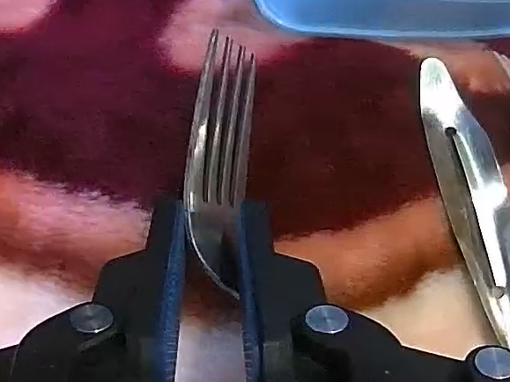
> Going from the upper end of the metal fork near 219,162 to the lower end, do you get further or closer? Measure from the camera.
Closer.
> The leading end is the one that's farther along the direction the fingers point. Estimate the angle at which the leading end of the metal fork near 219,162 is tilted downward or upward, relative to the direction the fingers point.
Up by 28°.
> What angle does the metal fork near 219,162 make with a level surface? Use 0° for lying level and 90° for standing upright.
4°.
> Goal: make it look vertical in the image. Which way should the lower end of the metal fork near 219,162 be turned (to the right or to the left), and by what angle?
Turn it right by 6°.
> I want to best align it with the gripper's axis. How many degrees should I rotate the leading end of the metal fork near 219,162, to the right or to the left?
Turn it left by 6°.
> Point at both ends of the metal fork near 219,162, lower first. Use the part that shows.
205,293 and 232,31
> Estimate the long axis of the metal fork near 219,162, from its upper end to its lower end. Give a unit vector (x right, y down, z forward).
(-0.04, 0.82, -0.57)
